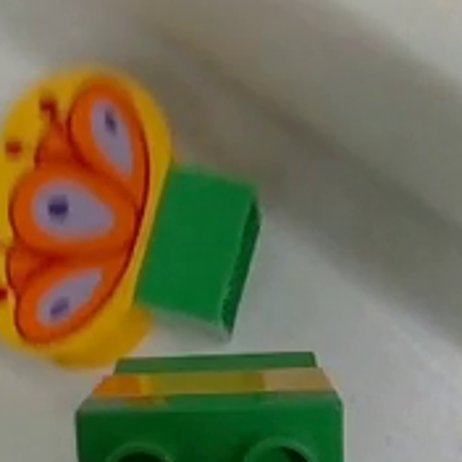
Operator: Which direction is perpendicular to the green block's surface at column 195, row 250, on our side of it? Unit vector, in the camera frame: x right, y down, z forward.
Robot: x=-0.07, y=-0.23, z=-0.97
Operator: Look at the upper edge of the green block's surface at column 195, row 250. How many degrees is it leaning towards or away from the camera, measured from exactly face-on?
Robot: 12 degrees away
